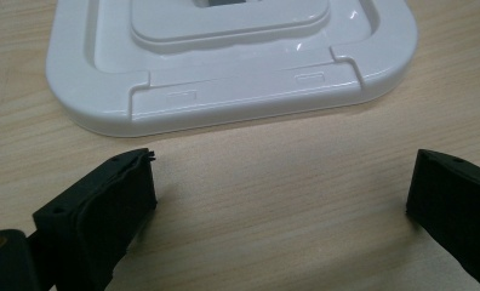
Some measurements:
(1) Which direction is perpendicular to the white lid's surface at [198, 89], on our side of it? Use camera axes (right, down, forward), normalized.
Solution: [-0.06, -0.40, -0.92]
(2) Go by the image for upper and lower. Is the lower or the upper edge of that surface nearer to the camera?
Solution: Lower
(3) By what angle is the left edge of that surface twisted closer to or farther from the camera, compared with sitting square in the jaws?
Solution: 0°
